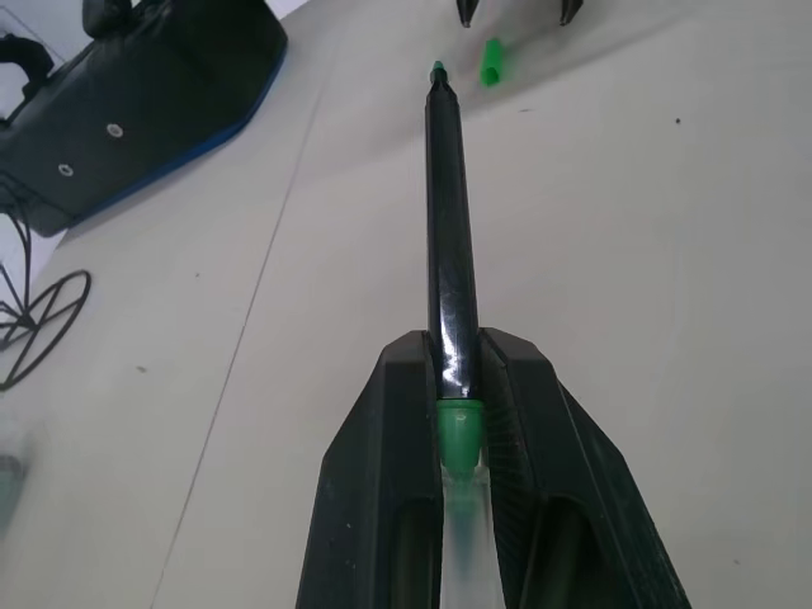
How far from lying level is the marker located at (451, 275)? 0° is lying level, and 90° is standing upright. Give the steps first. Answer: Ends: lower (462, 479); upper (439, 62)
Axis, upper to lower (right, down, forward): (0.00, 0.85, -0.52)
Up: (-0.51, -0.54, -0.66)
Result: 7 degrees
